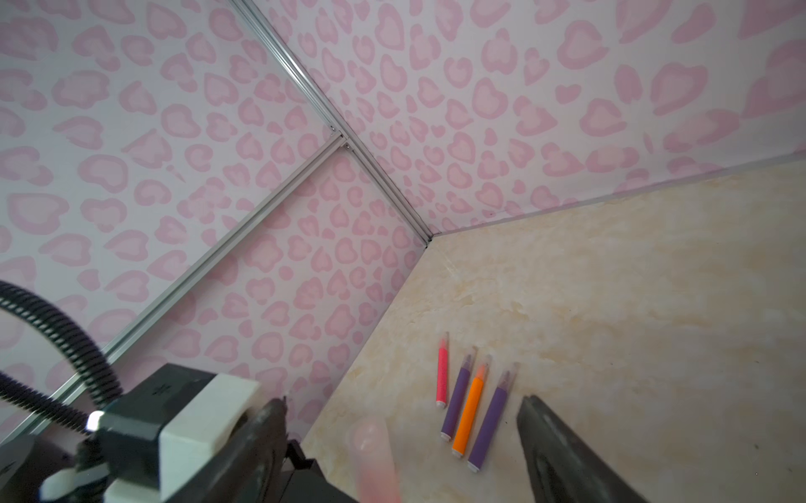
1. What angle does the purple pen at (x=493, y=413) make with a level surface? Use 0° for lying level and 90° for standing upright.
2 degrees
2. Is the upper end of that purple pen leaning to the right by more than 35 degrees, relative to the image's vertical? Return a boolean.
False
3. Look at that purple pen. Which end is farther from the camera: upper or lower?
The upper end
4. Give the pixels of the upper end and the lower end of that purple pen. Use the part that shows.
(x=513, y=361) and (x=472, y=470)
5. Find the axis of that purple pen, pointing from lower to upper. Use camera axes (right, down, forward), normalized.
x=0.54, y=-0.69, z=0.48
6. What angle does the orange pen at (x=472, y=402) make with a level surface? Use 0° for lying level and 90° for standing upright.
2 degrees
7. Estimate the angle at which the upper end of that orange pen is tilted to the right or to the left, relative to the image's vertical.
17 degrees to the right
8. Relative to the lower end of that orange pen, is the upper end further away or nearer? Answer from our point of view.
Further away
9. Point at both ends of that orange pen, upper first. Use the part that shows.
(x=487, y=353) and (x=456, y=456)
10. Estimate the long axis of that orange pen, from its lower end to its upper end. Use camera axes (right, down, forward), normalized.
x=0.45, y=-0.67, z=0.59
